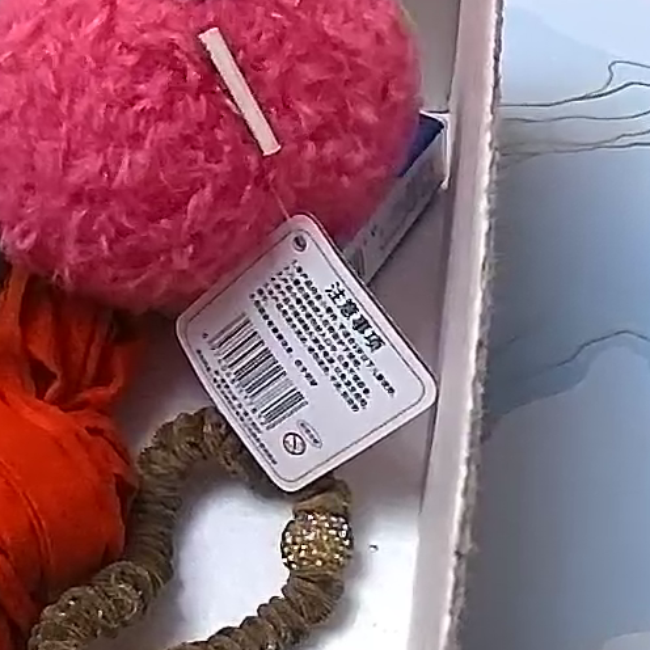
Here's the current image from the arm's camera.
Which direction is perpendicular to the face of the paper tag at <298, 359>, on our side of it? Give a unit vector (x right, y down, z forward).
(-0.43, -0.07, -0.90)
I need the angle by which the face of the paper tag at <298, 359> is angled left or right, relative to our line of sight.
27° left.
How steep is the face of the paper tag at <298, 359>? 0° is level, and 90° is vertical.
37°.
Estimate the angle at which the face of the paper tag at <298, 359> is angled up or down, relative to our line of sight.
2° up.
